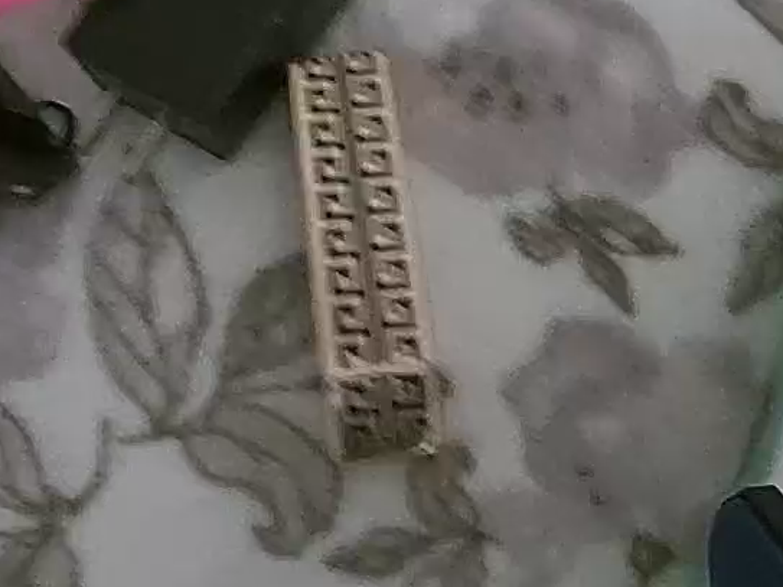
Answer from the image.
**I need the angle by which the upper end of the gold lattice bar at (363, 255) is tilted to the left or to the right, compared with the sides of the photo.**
left by 7 degrees

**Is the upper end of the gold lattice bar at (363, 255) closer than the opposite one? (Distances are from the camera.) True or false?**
false

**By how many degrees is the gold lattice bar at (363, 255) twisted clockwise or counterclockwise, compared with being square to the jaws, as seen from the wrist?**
CCW by 7 degrees

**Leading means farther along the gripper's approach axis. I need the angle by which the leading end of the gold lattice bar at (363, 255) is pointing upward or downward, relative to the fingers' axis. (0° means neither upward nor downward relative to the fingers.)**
up by 59 degrees

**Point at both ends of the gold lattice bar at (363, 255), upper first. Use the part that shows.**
(338, 53) and (387, 457)

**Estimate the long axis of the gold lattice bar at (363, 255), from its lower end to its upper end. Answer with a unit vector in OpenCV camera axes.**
[-0.12, -0.97, 0.20]

